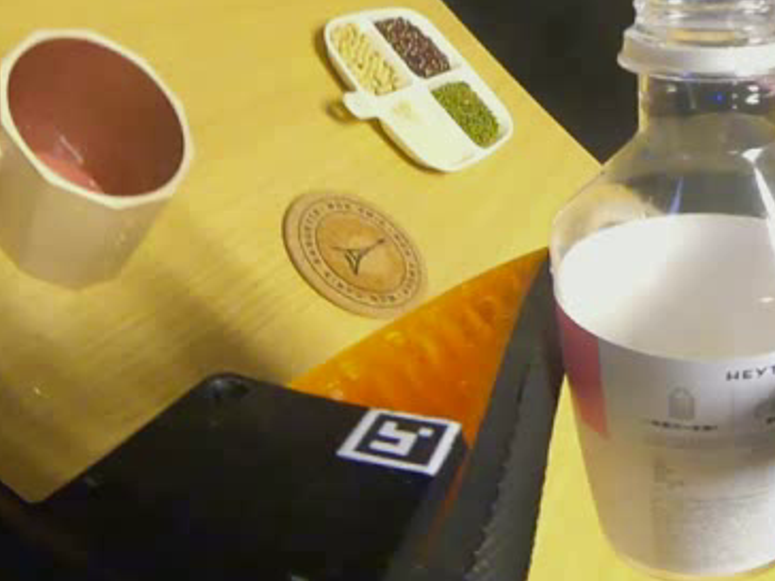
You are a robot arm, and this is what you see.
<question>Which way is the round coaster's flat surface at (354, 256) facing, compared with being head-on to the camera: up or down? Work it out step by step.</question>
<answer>Normal (right, down, forward): [0.51, -0.45, -0.73]
Result: Up</answer>
